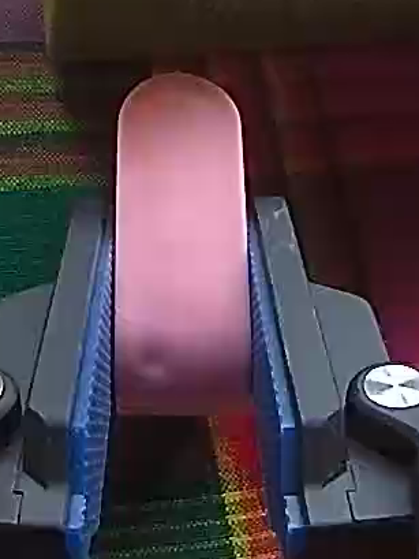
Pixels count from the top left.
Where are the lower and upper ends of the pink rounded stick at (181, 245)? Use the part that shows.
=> (180, 415) and (181, 74)
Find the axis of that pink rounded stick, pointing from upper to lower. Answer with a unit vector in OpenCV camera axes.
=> (0.01, 0.97, -0.23)
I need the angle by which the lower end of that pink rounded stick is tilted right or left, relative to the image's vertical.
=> 0°
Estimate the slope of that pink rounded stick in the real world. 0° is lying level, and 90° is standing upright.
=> 6°
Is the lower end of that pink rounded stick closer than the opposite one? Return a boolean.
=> True
